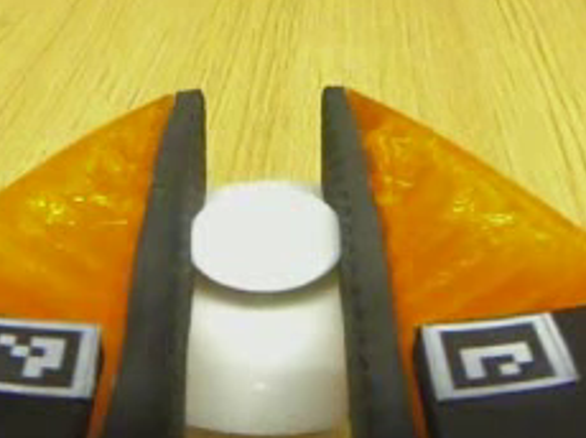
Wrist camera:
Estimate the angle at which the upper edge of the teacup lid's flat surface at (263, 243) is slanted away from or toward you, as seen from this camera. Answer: 40 deg away.
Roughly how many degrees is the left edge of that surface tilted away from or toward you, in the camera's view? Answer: 1 deg away.
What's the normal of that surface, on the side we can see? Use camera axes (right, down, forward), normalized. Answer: x=0.00, y=-0.66, z=-0.75
